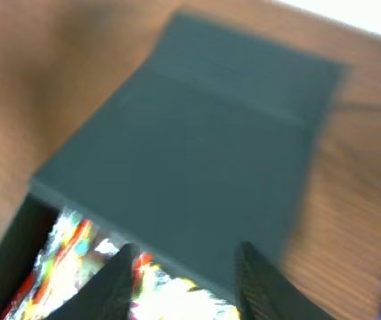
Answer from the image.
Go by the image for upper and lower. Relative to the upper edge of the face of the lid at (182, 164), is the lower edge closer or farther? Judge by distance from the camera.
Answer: Closer
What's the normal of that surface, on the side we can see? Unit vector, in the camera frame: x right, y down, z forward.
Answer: x=0.11, y=-0.57, z=-0.81
